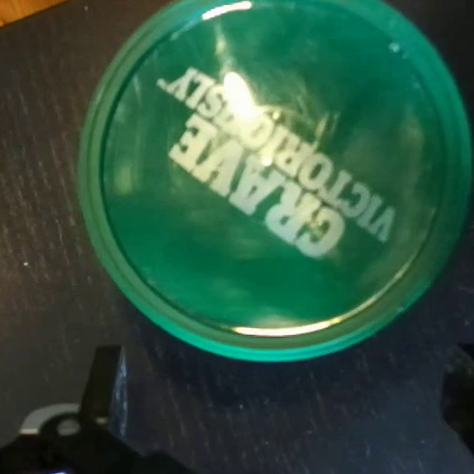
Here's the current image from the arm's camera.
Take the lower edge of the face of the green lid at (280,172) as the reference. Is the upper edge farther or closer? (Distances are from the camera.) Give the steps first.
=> Normal (right, down, forward): x=0.01, y=-0.11, z=-0.99
Result: Farther.
